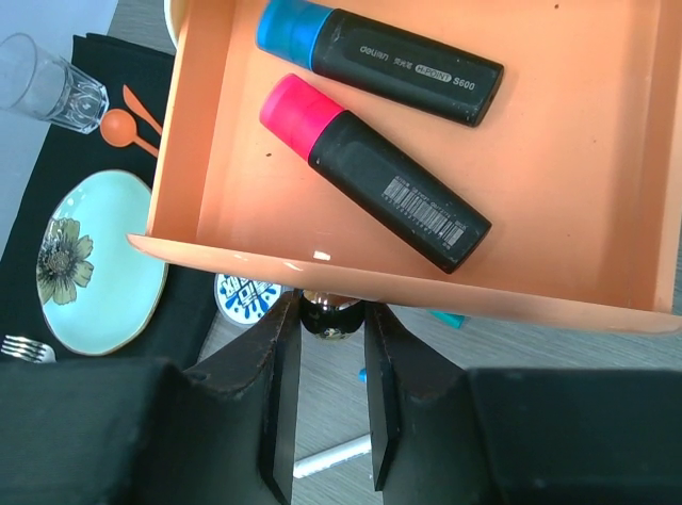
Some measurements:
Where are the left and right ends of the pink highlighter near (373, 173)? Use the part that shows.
(272, 91) and (471, 252)
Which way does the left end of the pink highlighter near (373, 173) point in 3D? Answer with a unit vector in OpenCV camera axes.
(-0.72, -0.64, 0.27)
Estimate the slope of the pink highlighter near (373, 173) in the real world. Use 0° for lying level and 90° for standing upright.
5°
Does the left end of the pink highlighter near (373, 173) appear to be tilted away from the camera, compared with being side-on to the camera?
yes
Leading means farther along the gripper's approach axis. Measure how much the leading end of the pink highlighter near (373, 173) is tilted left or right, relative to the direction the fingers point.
left by 48°
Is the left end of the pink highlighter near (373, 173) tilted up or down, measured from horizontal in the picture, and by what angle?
up by 39°
